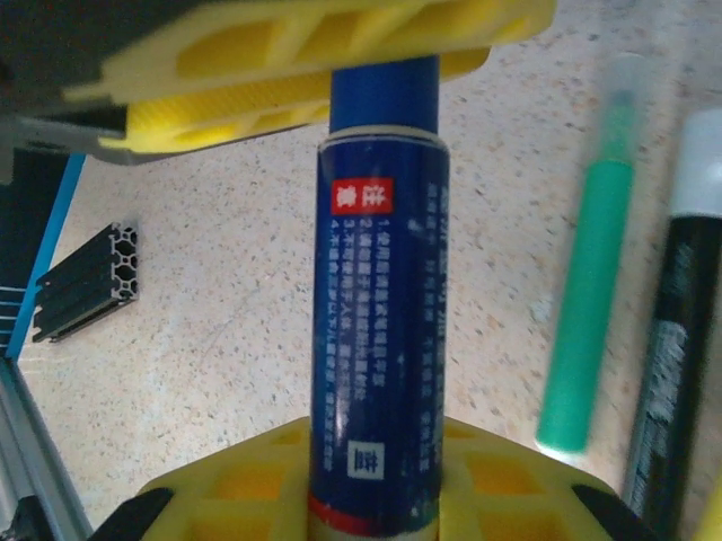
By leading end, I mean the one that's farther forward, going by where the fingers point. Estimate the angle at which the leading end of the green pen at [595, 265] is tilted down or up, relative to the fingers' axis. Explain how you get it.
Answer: Ends: upper [637, 52]; lower [556, 458]
Axis, lower to upper (right, down, forward): (0.22, -0.97, 0.06)
Fingers: (0.01, -0.43, 0.90)
Result: 61° up
